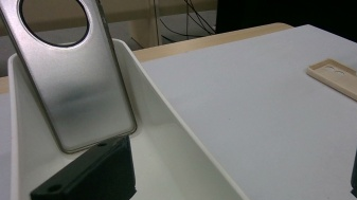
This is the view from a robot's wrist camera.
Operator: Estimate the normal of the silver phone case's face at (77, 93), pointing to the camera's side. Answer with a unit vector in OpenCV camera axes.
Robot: (0.35, 0.12, -0.93)
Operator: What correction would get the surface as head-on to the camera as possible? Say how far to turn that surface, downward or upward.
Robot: Turn it up by 6 degrees.
